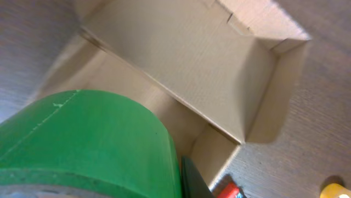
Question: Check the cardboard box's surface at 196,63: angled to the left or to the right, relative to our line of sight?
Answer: right

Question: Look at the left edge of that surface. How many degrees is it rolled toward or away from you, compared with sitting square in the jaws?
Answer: toward by 20 deg

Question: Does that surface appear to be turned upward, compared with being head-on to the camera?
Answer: yes

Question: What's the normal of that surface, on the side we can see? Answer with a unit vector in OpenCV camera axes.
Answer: x=0.34, y=-0.16, z=-0.93

